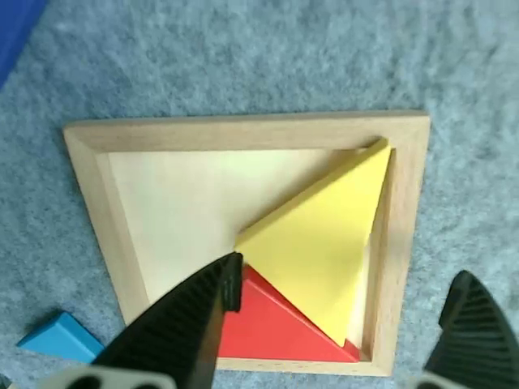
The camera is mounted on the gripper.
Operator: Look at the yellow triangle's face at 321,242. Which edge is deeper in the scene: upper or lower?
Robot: lower
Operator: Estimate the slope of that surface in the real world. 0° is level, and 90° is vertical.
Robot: 3 degrees
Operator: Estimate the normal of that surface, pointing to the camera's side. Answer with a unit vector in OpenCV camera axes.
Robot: x=-0.06, y=0.49, z=-0.87
